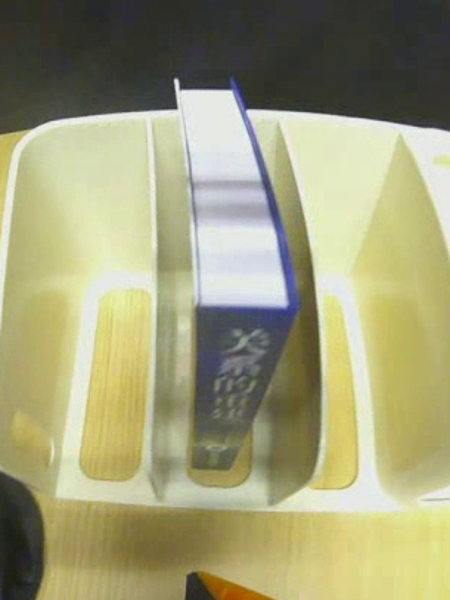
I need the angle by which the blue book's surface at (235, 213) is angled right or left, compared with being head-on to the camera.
1° right
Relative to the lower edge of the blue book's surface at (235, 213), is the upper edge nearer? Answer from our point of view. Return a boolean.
false
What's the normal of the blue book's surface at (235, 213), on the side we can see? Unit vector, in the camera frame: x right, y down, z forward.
(0.02, -0.58, -0.81)
